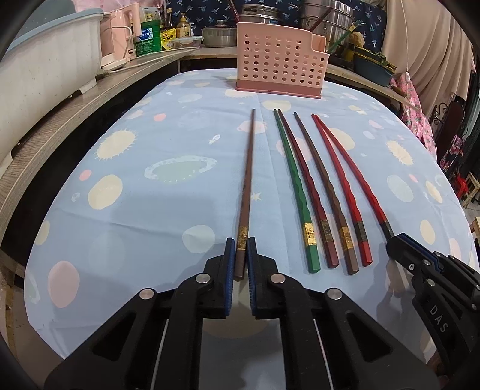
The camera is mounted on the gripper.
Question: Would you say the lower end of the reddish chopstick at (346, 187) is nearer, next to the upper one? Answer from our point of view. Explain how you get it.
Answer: Ends: lower (367, 265); upper (312, 113)
Axis, upper to lower (right, down, forward): x=-0.07, y=0.78, z=-0.63
Result: yep

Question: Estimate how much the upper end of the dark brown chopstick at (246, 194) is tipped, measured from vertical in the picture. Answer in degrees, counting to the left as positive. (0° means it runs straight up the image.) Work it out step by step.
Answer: Ends: upper (253, 108); lower (238, 280)
Result: -5

